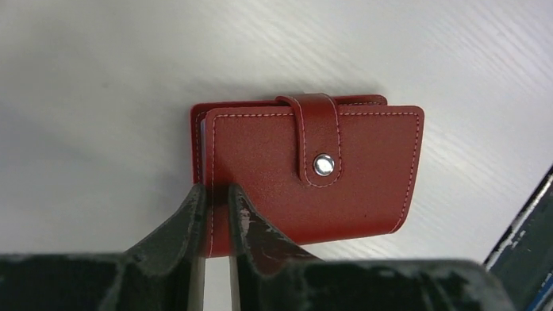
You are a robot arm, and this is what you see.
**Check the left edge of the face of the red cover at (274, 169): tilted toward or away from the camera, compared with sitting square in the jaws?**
Toward.

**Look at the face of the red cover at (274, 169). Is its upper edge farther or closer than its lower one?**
Closer.

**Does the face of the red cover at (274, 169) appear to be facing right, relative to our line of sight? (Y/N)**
Y

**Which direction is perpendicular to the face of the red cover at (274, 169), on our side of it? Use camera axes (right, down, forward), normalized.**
x=0.33, y=0.22, z=-0.92

